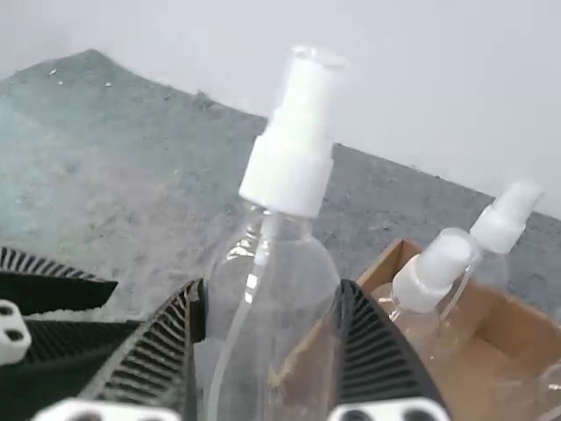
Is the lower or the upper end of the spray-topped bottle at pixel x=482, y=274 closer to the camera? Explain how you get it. Ends: lower x=443, y=366; upper x=522, y=180
Axis, upper to lower (right, down, forward): x=0.02, y=0.79, z=0.61
Result: The upper end.
